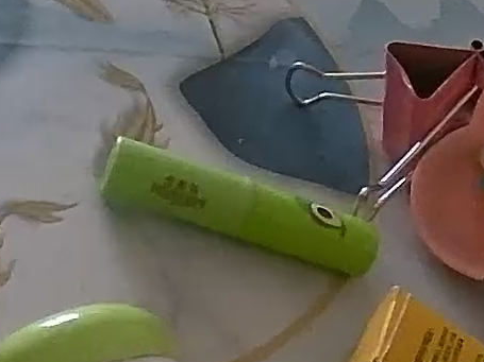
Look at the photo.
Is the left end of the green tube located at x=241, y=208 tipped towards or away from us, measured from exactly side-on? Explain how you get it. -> Ends: left x=106, y=163; right x=375, y=255
Axis, right to left (right, down, forward): x=-0.92, y=-0.32, z=-0.25
Result: Towards.
